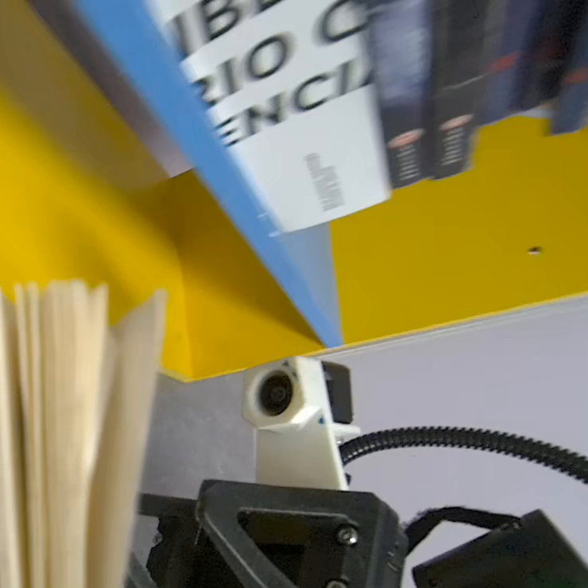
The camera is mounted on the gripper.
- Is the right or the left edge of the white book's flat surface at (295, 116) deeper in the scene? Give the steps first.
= Normal (right, down, forward): (0.14, 0.94, -0.30)
Result: right
